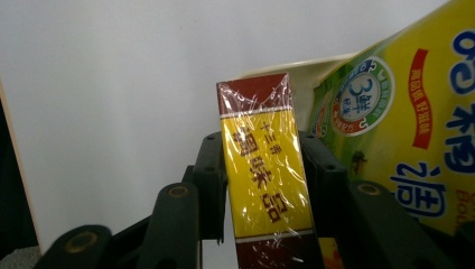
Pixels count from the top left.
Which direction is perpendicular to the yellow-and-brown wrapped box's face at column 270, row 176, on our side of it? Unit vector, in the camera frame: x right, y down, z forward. (-0.06, -0.18, -0.98)
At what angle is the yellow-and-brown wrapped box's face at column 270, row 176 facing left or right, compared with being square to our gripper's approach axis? Left by 5°.
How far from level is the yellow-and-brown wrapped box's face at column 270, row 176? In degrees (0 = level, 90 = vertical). 16°.
